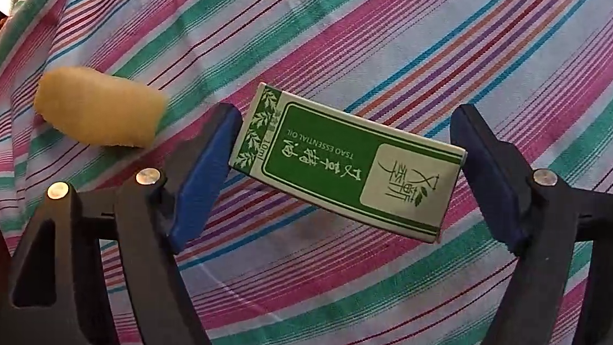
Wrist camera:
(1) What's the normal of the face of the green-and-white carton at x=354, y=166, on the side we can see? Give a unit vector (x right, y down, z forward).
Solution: (-0.26, 0.02, -0.97)
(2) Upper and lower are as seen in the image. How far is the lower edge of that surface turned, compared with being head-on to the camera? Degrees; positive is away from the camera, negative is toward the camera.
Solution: 1
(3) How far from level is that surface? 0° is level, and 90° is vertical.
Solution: 5°
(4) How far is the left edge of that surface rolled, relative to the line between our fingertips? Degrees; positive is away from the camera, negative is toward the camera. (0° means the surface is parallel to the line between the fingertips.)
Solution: 9
